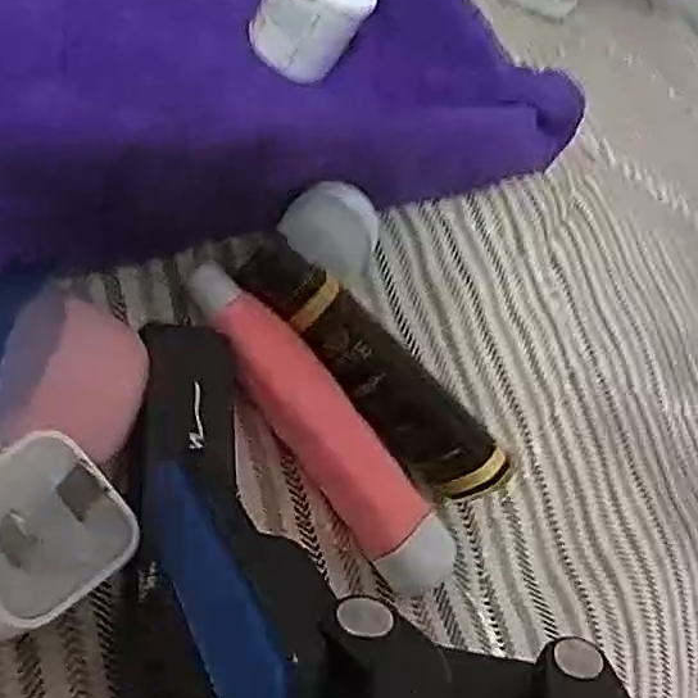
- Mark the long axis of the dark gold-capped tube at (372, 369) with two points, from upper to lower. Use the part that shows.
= (249, 241) and (487, 501)
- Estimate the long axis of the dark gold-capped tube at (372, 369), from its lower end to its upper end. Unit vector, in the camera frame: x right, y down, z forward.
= x=-0.69, y=-0.70, z=-0.19
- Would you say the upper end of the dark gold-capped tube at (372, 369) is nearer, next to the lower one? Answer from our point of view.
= yes
